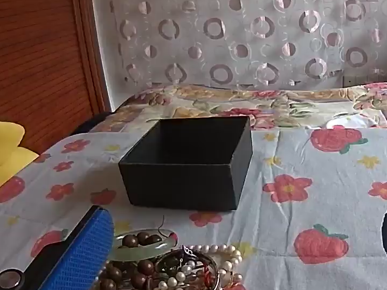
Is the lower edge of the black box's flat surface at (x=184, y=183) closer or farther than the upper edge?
farther

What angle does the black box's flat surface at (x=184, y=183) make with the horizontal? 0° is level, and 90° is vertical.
89°

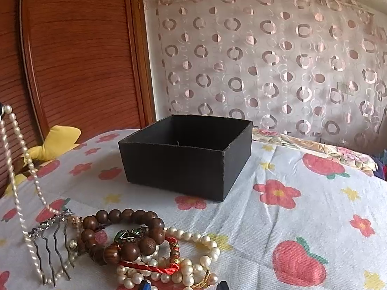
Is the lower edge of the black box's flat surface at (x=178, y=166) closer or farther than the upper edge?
farther

